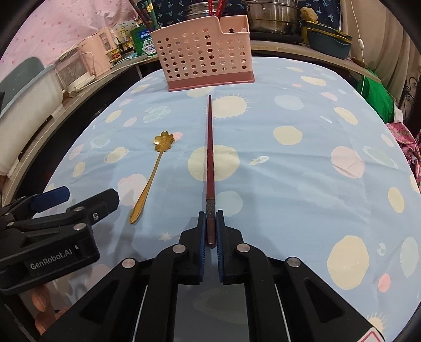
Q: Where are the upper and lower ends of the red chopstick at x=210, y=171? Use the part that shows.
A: x=209, y=94 and x=211, y=247
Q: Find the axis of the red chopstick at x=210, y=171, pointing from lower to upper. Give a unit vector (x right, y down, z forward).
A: (-0.01, -0.76, 0.65)
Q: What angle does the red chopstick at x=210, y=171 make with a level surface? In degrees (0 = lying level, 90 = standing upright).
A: 2 degrees
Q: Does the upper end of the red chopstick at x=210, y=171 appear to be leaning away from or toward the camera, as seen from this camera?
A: Away
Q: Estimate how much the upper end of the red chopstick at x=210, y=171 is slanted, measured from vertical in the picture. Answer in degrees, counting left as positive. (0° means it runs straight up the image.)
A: 1
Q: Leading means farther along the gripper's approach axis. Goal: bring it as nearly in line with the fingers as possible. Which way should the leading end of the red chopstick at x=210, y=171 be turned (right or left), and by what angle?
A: Turn it 1 degree right
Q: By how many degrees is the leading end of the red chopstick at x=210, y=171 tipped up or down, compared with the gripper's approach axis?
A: 36 degrees up
